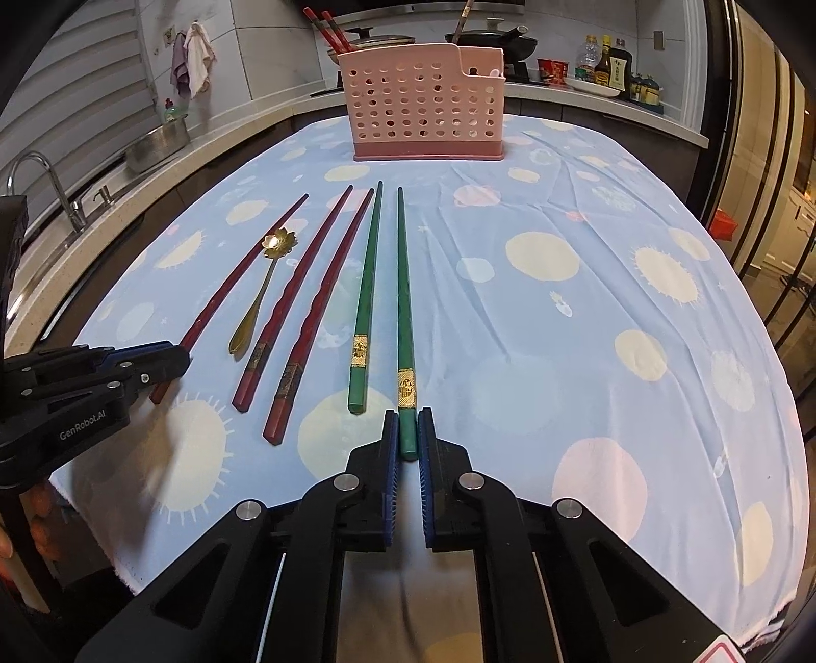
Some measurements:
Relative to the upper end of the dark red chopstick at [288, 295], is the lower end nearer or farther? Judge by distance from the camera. Nearer
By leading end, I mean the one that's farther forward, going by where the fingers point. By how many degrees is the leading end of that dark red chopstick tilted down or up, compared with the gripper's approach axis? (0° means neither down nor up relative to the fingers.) 37 degrees up
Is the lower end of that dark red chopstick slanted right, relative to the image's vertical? Nope
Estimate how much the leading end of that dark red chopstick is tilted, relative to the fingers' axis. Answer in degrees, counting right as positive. 7
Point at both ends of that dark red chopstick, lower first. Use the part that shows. [238, 410] and [351, 186]
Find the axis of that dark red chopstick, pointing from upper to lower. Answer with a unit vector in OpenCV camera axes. x=-0.10, y=0.75, z=-0.65
